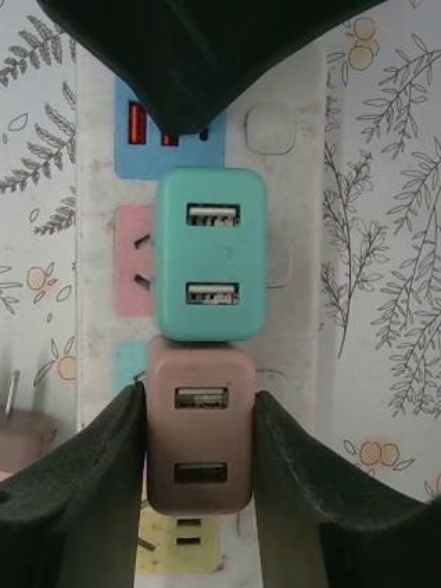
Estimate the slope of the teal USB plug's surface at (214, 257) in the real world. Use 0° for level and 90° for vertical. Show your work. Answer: Normal (right, down, forward): (0.15, 0.02, -0.99)
Up: (0.15, 0.01, -0.99)
Result: 1 degree.
